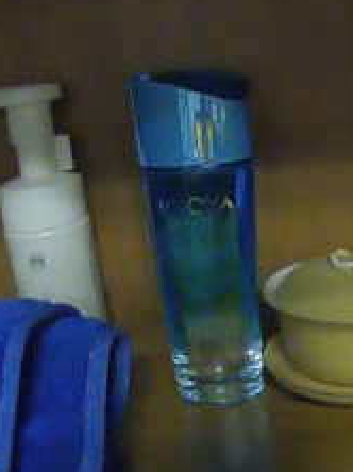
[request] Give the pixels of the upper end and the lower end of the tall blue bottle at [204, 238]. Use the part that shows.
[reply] [191, 70] and [221, 407]
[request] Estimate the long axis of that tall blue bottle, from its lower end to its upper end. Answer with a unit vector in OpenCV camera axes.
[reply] x=-0.09, y=-0.94, z=-0.32
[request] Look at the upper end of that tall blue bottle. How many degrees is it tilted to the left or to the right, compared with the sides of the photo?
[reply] to the left by 5 degrees
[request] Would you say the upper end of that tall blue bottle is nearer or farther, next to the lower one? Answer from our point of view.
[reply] nearer
